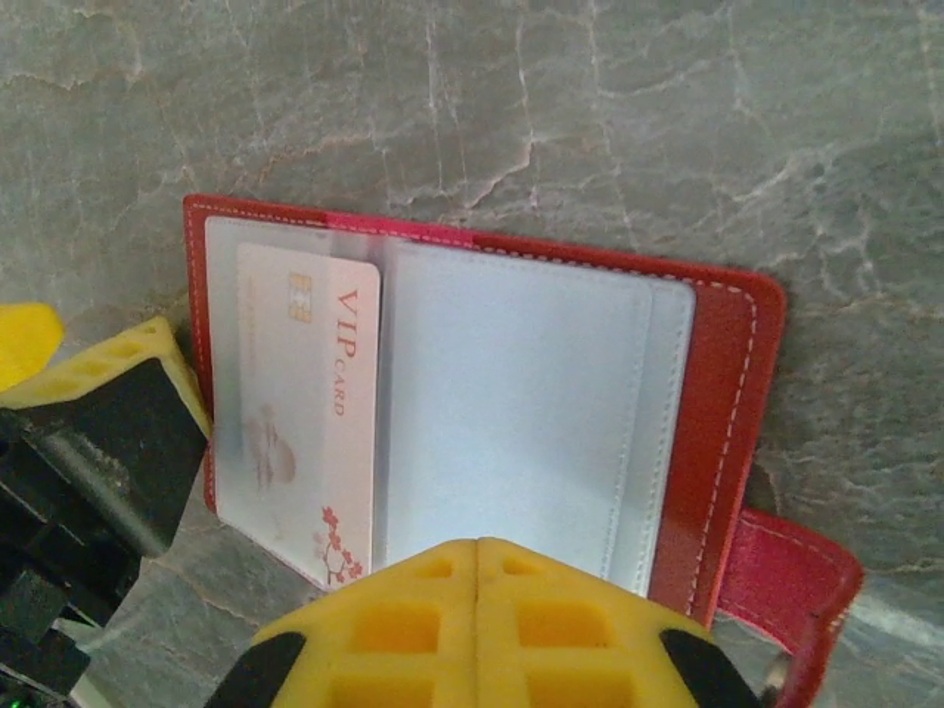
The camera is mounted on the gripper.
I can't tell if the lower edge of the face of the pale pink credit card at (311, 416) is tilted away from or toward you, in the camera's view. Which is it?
Away
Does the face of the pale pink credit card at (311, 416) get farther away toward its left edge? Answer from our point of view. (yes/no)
Yes
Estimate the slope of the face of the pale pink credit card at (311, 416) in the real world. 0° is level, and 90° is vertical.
1°
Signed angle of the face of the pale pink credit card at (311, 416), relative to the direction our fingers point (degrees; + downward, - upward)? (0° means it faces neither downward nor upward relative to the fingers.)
-14
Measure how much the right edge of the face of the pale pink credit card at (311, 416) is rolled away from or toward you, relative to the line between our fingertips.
34° toward
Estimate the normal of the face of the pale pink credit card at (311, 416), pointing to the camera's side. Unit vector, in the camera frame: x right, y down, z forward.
[-0.56, 0.19, -0.81]
